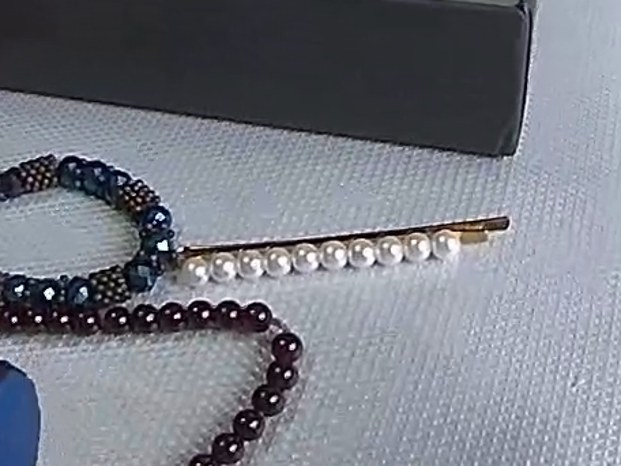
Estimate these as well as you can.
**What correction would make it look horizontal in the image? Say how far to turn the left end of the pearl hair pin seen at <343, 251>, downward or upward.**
Turn it 6 degrees upward

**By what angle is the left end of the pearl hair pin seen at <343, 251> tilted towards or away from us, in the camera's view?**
0 degrees

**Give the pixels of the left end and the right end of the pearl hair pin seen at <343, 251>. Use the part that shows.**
<176, 268> and <511, 231>

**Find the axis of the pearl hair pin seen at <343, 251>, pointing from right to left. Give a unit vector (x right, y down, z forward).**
[-0.99, 0.11, 0.03]

